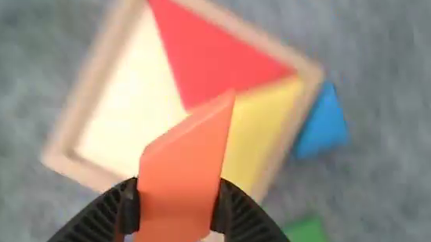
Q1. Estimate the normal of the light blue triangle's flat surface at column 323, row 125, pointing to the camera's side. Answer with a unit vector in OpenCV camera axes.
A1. x=0.16, y=0.04, z=-0.99

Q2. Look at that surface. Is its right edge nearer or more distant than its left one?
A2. More distant.

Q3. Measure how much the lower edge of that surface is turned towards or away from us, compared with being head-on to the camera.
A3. Away from us by 4°.

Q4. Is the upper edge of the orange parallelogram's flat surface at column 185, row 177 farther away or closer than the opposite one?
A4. Closer.

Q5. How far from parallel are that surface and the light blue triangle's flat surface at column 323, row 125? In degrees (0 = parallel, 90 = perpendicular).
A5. 18°.

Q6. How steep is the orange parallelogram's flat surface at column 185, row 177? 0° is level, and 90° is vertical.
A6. 17°.

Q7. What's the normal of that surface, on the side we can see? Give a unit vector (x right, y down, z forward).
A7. x=0.14, y=0.35, z=-0.93

